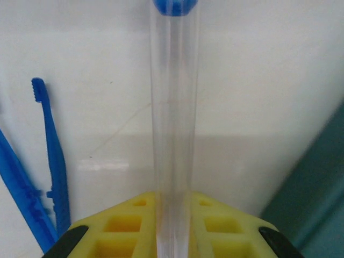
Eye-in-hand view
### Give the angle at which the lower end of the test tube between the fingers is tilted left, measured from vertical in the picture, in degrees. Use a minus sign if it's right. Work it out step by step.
Ends: lower (x=174, y=257); upper (x=173, y=0)
Result: 0

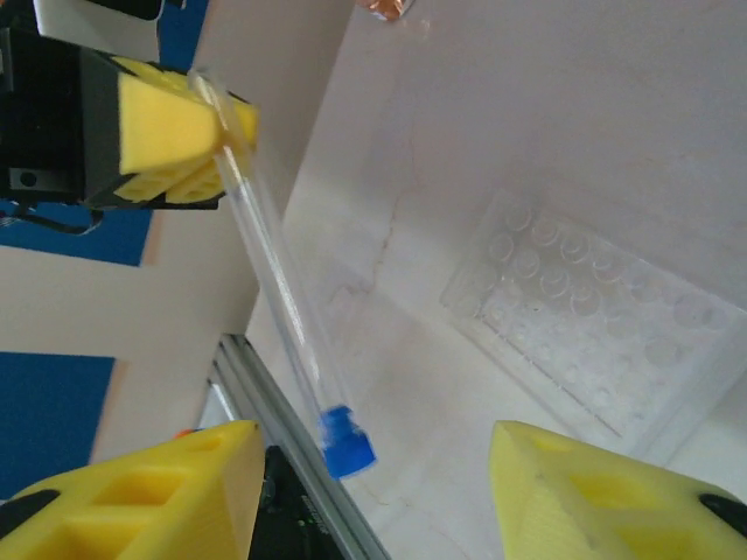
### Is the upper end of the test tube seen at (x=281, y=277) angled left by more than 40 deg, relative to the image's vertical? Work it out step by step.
Ends: upper (x=202, y=69); lower (x=356, y=472)
Result: No.

